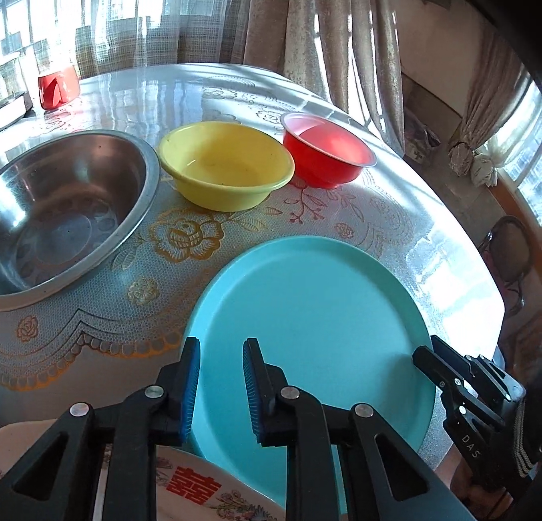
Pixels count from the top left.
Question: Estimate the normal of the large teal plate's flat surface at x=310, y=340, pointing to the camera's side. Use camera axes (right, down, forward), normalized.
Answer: (0.30, -0.54, -0.78)

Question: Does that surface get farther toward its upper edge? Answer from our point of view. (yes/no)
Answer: Yes

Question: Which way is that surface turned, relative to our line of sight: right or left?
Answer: Right

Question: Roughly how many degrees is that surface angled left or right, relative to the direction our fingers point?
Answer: 9° right

